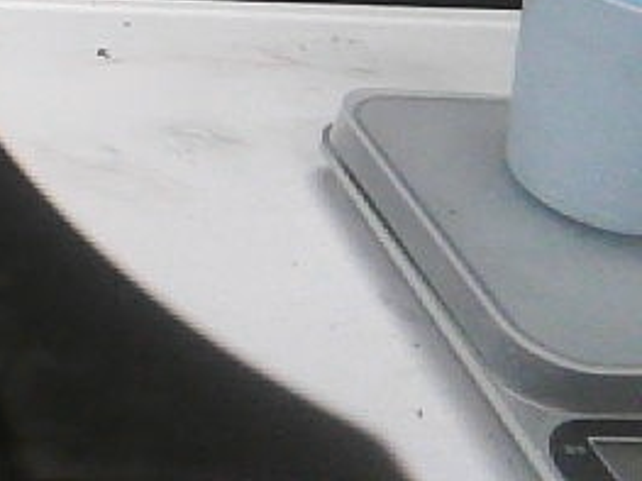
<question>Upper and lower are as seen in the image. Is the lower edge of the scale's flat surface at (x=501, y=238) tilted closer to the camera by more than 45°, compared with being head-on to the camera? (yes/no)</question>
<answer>yes</answer>
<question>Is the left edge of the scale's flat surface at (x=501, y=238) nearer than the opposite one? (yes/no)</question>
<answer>yes</answer>
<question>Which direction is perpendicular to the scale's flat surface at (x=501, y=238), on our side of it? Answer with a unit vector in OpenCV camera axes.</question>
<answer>(0.21, -0.79, -0.57)</answer>
